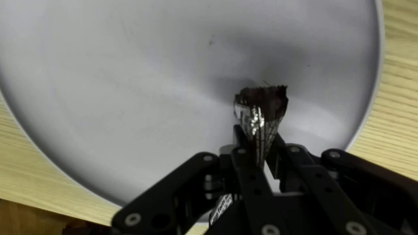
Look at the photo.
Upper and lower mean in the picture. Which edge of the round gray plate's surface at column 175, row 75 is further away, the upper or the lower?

lower

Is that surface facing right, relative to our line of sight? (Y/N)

N

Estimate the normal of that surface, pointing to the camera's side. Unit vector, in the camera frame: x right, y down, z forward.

(-0.12, 0.48, -0.87)

